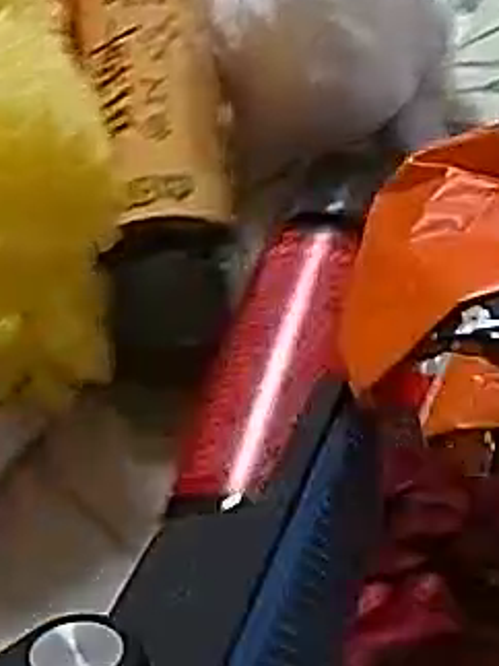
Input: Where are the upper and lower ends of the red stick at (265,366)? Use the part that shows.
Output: (330,216) and (203,515)
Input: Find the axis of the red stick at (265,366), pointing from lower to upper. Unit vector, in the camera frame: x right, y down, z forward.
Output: (0.35, -0.77, 0.53)
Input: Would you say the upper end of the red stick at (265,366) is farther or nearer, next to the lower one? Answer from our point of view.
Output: farther
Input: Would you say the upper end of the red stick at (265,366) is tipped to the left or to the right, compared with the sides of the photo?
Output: to the right
